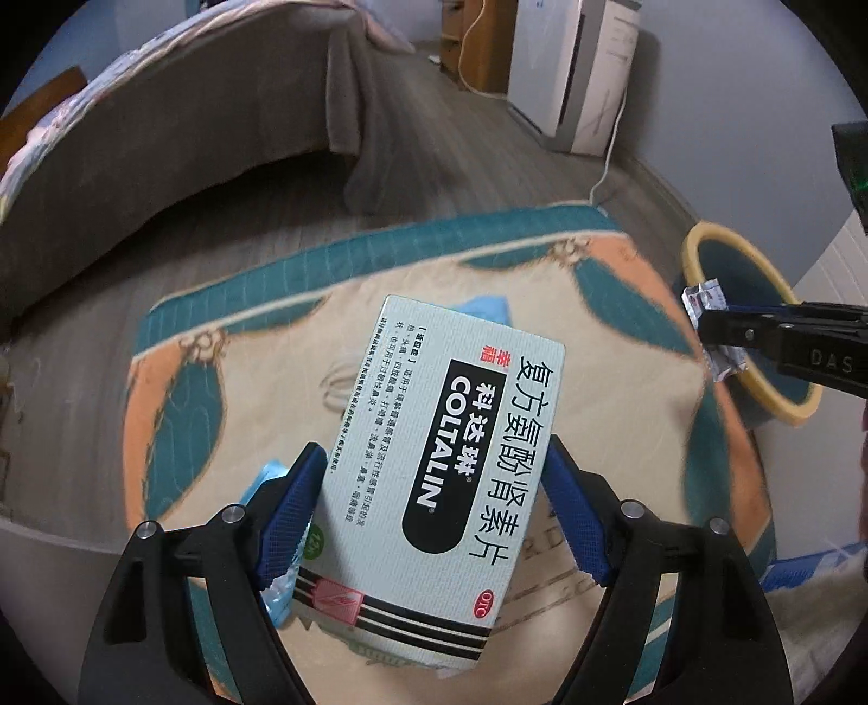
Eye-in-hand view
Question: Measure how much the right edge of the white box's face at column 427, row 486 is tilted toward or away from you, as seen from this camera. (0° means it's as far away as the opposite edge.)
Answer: Toward me by 1°

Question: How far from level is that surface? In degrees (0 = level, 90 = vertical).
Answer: 7°

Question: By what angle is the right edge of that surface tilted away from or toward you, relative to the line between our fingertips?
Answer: Toward me by 1°

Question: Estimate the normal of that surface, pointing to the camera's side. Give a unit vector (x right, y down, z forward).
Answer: (-0.01, -0.35, -0.94)

